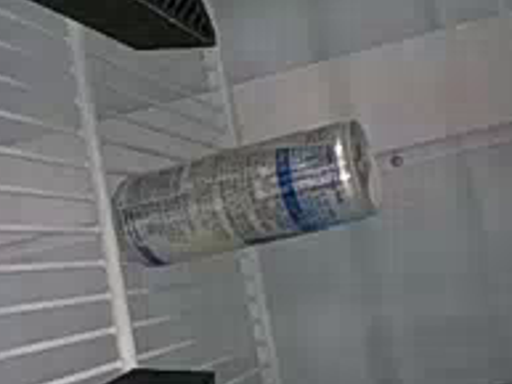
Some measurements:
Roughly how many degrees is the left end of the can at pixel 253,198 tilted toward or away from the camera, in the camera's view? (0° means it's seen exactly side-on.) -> away by 25°
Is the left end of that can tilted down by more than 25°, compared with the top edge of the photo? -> nope
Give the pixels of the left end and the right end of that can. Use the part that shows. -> 118,234 and 374,165
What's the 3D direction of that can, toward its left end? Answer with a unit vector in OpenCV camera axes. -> [-0.89, 0.25, 0.39]
